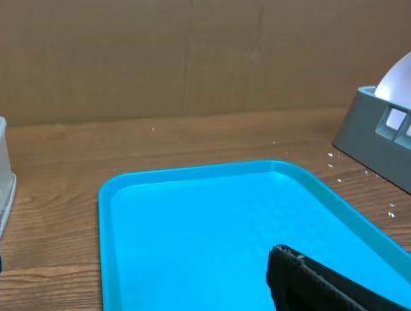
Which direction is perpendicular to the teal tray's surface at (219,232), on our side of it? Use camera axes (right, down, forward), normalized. (0.11, -0.86, -0.50)
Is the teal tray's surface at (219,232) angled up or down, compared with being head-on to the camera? Up
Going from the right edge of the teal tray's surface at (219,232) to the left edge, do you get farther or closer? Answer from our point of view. Closer
